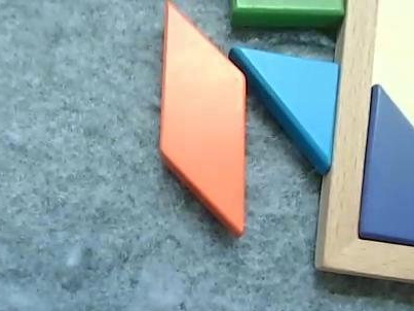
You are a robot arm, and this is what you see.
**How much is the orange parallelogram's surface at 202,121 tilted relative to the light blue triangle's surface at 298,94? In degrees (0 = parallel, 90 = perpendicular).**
1°

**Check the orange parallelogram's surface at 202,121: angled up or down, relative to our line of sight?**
up

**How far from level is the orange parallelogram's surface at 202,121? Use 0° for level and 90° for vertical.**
1°

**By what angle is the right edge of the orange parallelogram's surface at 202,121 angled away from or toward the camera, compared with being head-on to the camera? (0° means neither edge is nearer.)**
2° away

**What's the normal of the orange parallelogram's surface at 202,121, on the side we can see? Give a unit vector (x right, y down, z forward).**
x=0.05, y=-0.34, z=-0.94

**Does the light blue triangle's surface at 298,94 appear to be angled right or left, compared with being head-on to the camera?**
right

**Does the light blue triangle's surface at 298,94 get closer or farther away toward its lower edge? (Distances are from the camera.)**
closer

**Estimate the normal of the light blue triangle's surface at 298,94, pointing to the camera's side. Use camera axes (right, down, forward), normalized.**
x=0.07, y=-0.34, z=-0.94

